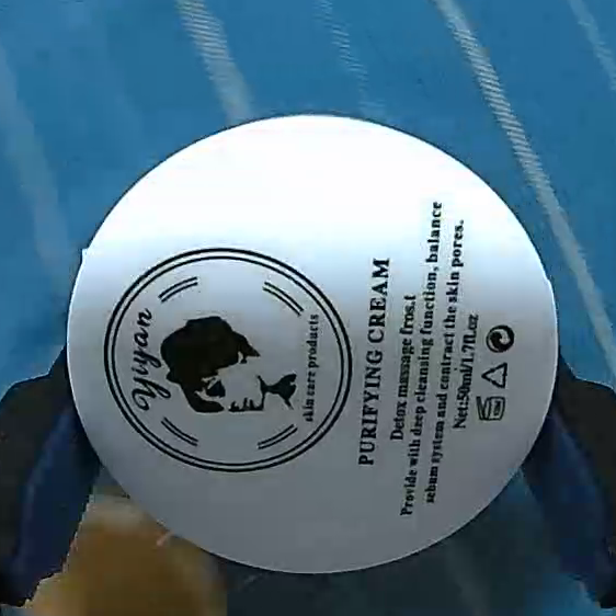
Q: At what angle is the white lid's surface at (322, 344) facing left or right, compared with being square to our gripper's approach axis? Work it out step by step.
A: Normal (right, down, forward): (-0.01, 0.24, -0.97)
Fingers: (0.00, -0.48, 0.88)
Result: Left by 1 deg
